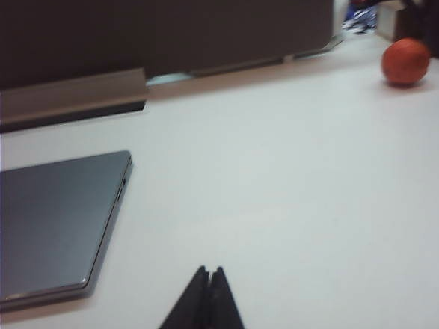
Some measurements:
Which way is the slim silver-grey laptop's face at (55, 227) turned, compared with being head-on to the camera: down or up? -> up
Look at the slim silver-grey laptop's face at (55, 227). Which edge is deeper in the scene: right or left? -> left
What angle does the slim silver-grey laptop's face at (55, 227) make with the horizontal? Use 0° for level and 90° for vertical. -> 1°
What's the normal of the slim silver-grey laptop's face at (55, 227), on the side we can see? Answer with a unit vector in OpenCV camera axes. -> [-0.17, -0.82, -0.55]
